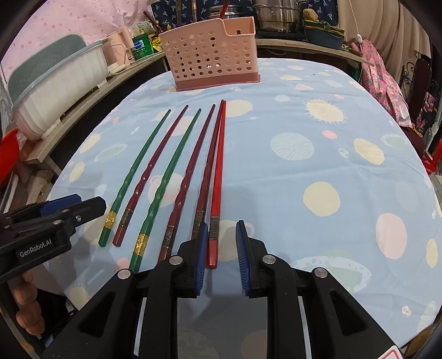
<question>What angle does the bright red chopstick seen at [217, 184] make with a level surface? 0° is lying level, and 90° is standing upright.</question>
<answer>1 degree</answer>
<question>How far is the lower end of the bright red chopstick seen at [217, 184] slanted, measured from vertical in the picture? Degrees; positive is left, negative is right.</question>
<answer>4</answer>
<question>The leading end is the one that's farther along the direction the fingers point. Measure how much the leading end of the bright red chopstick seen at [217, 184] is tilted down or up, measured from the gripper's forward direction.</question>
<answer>39 degrees up</answer>
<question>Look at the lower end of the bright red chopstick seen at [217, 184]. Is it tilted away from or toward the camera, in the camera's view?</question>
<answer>toward</answer>
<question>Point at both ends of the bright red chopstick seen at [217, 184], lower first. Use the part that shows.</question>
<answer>[211, 269] and [223, 100]</answer>
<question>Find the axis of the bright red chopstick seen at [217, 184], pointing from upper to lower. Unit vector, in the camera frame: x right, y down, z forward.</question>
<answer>[-0.04, 0.78, -0.62]</answer>
